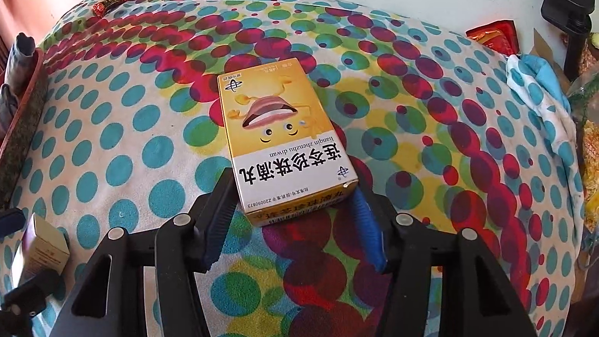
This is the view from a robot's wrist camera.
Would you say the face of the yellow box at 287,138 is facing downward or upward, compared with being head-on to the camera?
up
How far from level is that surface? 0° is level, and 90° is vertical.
0 deg
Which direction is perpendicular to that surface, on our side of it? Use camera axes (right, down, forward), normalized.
x=0.03, y=-0.41, z=-0.91
